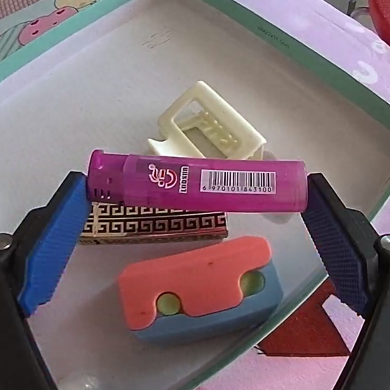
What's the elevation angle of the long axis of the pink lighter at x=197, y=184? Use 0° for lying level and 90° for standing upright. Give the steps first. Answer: Ends: right x=307, y=186; left x=87, y=175
Axis, left to right (right, down, forward): (1.00, 0.05, -0.06)
Up: (-0.09, -0.35, -0.93)
Result: 3 degrees
